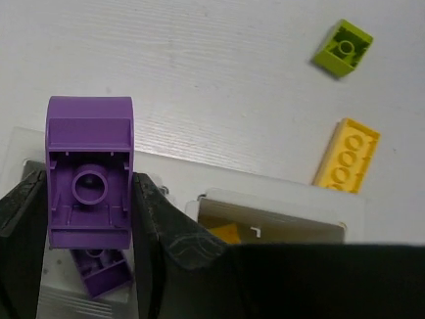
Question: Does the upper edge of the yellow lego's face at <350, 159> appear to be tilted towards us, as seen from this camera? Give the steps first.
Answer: Normal (right, down, forward): [0.29, -0.17, -0.94]
Result: no

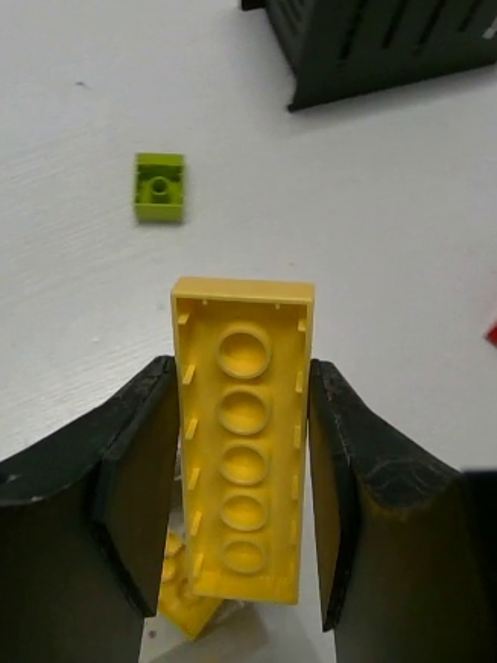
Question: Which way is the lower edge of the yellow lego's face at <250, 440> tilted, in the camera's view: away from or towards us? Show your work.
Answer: Normal (right, down, forward): [-0.08, 0.44, -0.89]
Result: away

